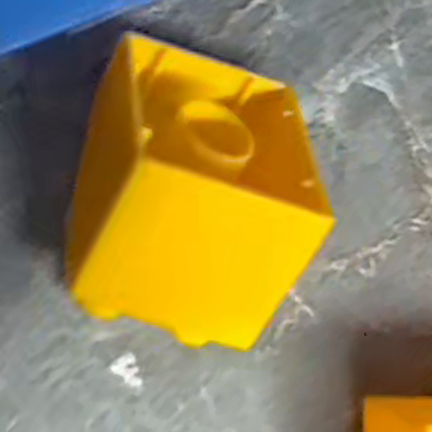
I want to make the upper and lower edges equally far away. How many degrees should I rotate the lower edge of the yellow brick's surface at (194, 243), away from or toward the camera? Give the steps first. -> Normal (right, down, forward): x=0.13, y=0.67, z=-0.73
Result: turn it 43 degrees toward the camera
